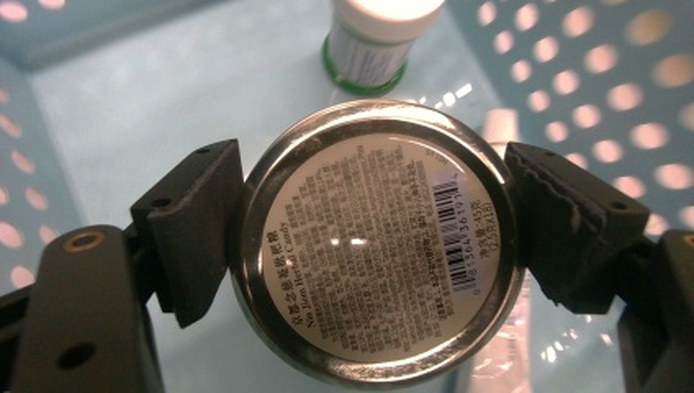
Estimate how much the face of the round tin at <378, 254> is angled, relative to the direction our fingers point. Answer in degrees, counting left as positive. -3
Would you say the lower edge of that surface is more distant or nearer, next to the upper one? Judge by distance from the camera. more distant
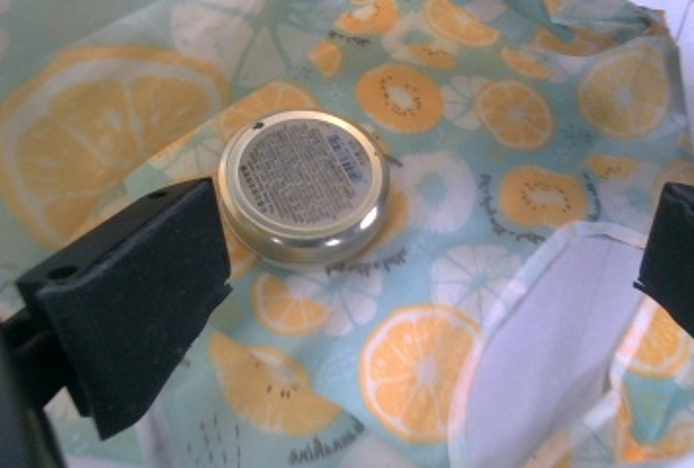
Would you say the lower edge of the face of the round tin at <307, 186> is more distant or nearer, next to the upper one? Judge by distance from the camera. nearer
